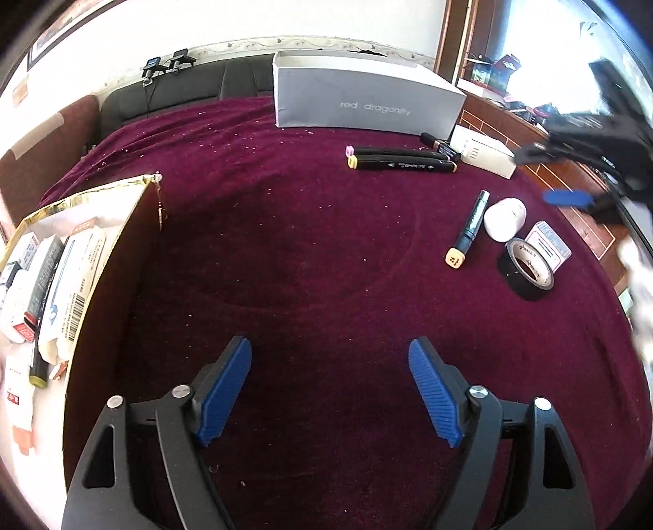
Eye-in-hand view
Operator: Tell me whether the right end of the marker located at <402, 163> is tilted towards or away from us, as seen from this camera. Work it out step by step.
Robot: Ends: right <456, 167>; left <347, 162>
Axis, left to right (right, down, forward): x=0.96, y=-0.14, z=0.22
Result: Away.
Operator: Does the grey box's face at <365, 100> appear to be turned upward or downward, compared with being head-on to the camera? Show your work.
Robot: Normal (right, down, forward): x=0.13, y=0.86, z=-0.49
Result: Down.
